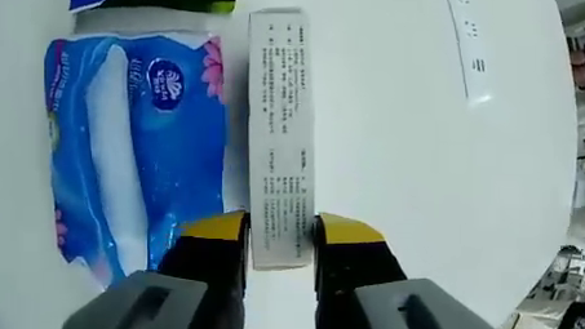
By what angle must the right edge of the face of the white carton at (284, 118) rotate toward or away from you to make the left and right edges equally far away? Turn it toward me by 4 deg.
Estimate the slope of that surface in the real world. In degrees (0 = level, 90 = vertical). 13 deg.
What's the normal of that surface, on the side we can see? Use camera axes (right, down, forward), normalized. (0.09, 0.12, -0.99)
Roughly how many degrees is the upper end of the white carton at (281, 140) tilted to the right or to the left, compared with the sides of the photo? 0 deg.
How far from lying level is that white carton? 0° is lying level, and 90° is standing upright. 1 deg.
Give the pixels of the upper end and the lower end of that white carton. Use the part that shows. (280, 9) and (282, 270)
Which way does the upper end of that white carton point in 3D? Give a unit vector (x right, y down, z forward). (-0.01, -0.99, -0.11)
